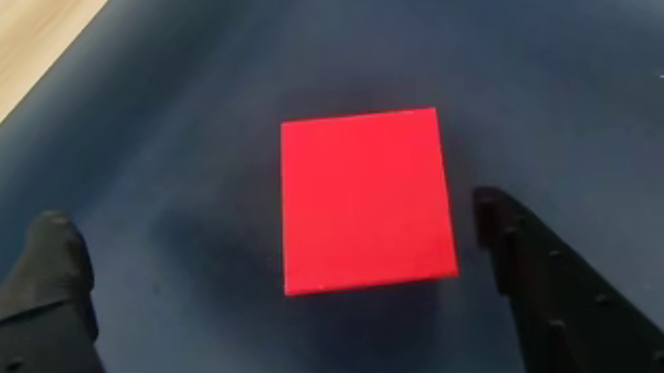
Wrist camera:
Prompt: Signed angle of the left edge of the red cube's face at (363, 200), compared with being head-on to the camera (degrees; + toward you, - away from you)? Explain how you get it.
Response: Normal (right, down, forward): (-0.14, -0.14, -0.98)
Result: -5

